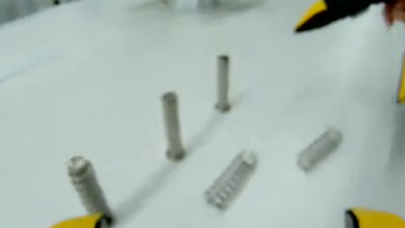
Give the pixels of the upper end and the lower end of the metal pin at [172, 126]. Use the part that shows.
[169, 92] and [176, 160]
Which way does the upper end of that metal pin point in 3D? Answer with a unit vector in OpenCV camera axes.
x=-0.01, y=-0.81, z=-0.58
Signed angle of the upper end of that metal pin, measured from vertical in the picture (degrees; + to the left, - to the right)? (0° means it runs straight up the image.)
6
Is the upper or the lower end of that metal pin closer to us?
upper
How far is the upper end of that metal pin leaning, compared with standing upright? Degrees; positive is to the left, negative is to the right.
-1
